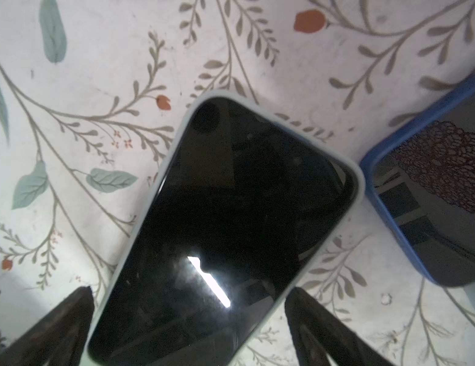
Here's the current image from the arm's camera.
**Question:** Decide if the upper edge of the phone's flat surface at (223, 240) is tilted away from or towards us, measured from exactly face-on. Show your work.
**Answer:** Normal (right, down, forward): x=0.15, y=0.25, z=-0.96
Result: Towards

